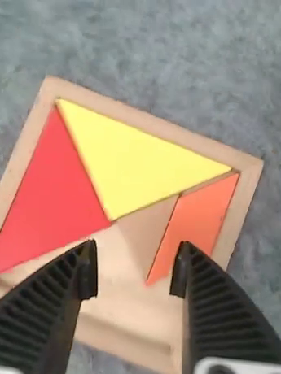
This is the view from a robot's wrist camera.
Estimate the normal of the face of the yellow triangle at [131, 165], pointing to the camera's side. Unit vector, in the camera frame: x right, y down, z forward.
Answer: x=0.11, y=-0.05, z=-0.99
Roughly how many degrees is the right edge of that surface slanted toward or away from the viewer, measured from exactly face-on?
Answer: away from the viewer by 5 degrees
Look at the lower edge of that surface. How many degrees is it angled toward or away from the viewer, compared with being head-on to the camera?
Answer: toward the viewer by 6 degrees
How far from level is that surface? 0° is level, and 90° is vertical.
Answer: 3 degrees
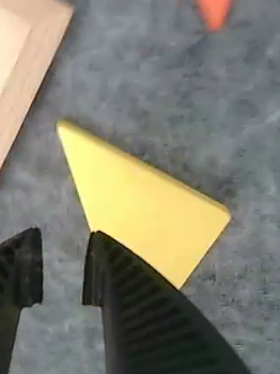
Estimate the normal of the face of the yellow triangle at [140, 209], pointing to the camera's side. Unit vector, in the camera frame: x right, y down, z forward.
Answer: x=0.10, y=0.38, z=-0.92
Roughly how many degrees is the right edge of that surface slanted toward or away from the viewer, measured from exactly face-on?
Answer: away from the viewer by 6 degrees
